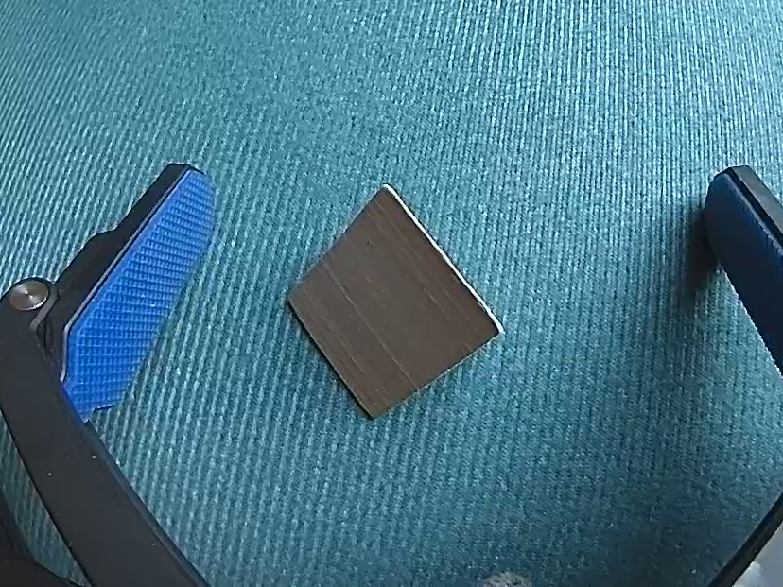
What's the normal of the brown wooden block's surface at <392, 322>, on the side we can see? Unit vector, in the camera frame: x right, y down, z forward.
x=-0.58, y=0.19, z=-0.79

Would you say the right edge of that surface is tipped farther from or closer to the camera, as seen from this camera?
closer

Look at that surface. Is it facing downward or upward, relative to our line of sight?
down

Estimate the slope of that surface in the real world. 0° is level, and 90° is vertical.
35°

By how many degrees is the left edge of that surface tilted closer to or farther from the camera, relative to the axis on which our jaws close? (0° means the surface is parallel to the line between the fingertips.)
farther by 30°

